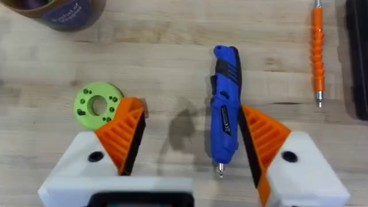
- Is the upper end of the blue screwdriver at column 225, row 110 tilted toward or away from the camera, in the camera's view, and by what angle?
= 7° away
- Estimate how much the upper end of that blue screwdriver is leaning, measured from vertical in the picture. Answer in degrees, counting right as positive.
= 4
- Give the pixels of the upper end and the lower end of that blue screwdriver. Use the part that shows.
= column 229, row 45 and column 221, row 177
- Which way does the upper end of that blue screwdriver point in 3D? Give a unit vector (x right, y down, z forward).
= (0.09, -0.99, 0.12)
